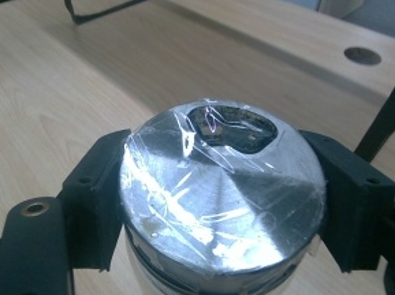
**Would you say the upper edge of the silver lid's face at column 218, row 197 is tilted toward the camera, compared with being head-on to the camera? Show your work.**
Normal (right, down, forward): [0.04, -0.62, -0.79]
Result: No.

